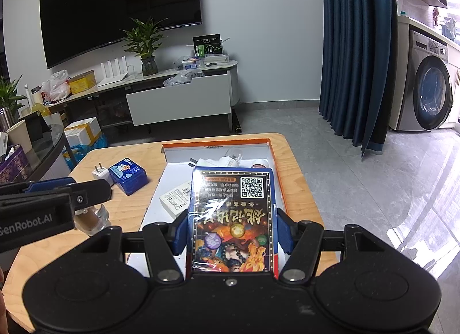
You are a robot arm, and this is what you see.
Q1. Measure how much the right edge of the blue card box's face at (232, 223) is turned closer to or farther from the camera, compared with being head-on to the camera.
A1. Farther from the camera by 2 degrees

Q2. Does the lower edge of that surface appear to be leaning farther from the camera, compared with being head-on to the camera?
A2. No

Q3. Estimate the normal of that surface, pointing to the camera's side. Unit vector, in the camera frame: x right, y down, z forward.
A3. x=0.03, y=-0.48, z=-0.88

